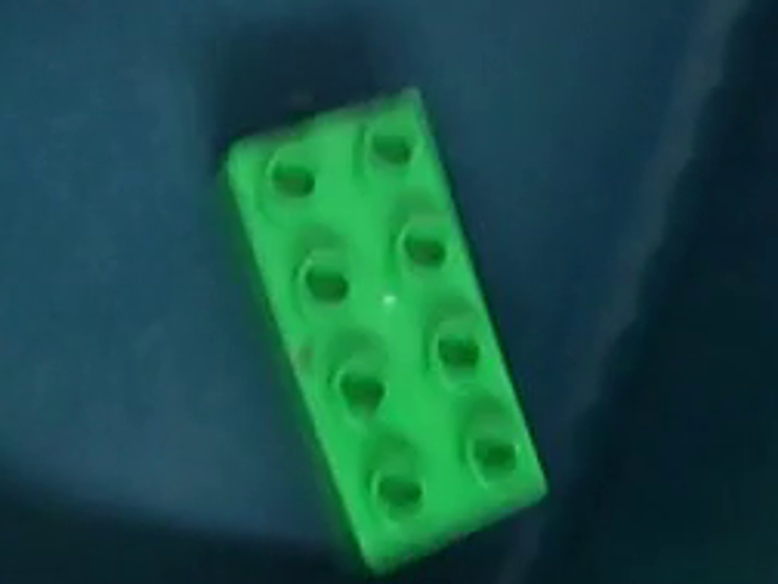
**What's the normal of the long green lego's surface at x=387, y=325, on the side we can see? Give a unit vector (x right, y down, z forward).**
x=0.27, y=-0.01, z=-0.96

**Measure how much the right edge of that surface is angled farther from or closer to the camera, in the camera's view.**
farther from the camera by 16 degrees

